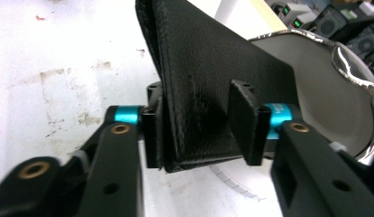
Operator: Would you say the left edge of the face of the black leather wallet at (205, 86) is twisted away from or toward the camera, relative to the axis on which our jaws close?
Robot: toward
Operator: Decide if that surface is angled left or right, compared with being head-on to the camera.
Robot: right
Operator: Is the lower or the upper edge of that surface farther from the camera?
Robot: upper
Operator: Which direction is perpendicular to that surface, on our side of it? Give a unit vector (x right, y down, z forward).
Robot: (0.61, -0.26, -0.75)
